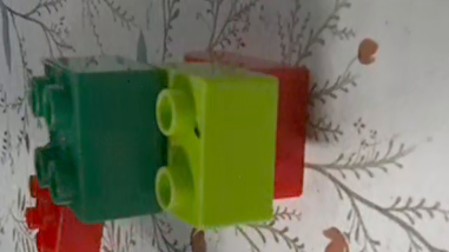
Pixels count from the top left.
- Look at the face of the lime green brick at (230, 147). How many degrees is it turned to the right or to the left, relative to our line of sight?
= Right by 28°
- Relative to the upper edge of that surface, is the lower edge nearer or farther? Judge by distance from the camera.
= Farther
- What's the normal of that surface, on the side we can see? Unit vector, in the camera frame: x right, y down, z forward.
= [0.46, 0.13, -0.88]
